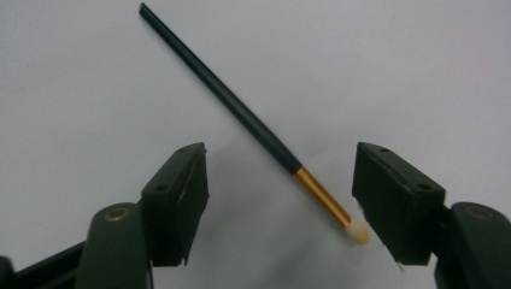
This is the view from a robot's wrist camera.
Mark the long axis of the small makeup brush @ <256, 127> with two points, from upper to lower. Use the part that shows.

<139, 6> and <366, 241>

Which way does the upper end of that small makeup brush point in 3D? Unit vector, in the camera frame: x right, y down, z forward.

[-0.70, -0.72, -0.01]

